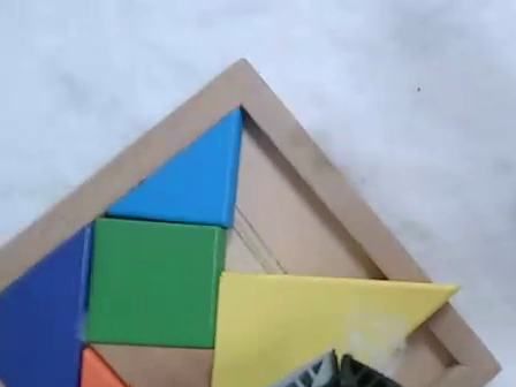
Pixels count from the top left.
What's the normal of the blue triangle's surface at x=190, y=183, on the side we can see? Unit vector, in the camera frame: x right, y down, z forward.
[-0.15, -0.18, -0.97]

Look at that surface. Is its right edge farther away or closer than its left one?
Closer.

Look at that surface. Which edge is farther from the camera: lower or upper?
The upper edge.

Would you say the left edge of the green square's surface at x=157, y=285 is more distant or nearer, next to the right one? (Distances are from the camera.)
More distant.

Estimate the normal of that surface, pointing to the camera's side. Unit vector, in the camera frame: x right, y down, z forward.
[-0.15, -0.17, -0.97]

